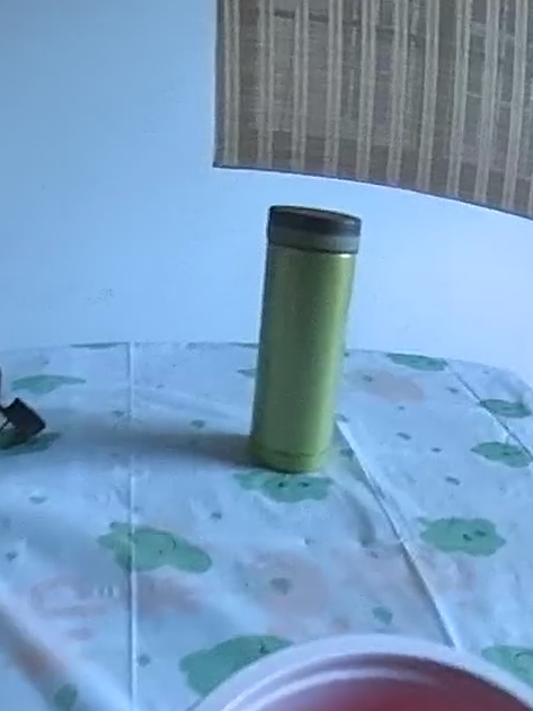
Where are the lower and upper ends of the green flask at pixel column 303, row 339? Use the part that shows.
column 285, row 472 and column 318, row 208
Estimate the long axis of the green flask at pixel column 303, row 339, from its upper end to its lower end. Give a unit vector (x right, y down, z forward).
[-0.11, 0.94, 0.32]
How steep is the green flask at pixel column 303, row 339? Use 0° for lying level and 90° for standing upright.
89 degrees
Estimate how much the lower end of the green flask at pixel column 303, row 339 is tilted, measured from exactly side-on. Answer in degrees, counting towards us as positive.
-17
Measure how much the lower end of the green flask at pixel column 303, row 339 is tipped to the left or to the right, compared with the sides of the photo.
left by 7 degrees
